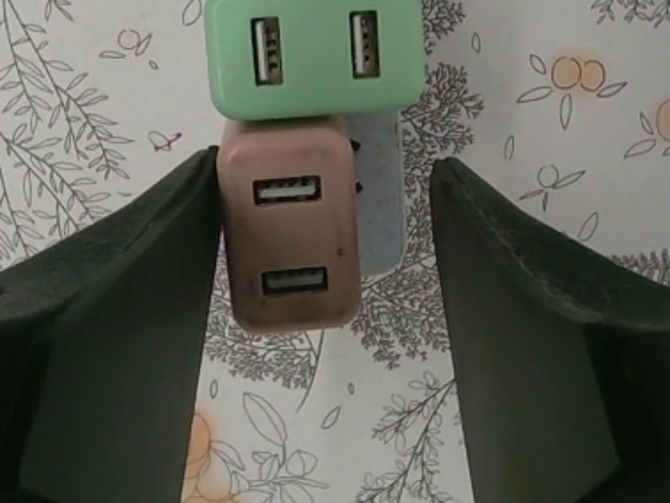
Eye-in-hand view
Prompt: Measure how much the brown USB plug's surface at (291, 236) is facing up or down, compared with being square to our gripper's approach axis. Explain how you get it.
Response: Normal (right, down, forward): (0.08, 0.39, -0.92)
Fingers: (0.00, -0.90, 0.45)
Result: up by 40 degrees

